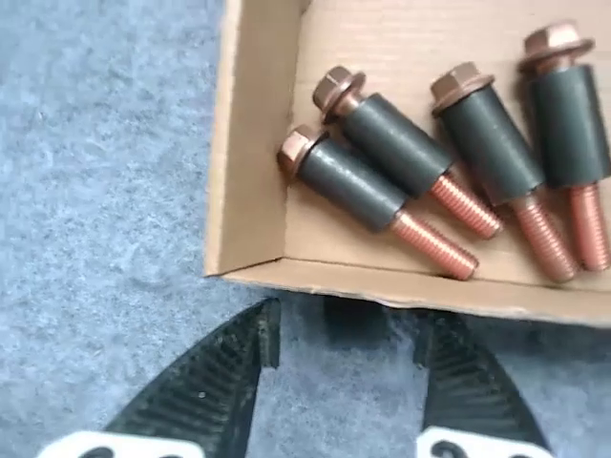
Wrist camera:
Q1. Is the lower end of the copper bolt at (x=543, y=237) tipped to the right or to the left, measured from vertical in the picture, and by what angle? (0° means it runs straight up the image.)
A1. 28° to the right

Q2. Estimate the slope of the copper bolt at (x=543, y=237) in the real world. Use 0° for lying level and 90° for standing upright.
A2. 8°

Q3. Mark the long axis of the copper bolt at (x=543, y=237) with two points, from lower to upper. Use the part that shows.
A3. (x=566, y=281) and (x=522, y=196)

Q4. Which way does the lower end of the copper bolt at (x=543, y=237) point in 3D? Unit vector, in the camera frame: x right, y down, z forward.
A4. x=0.49, y=0.87, z=0.05

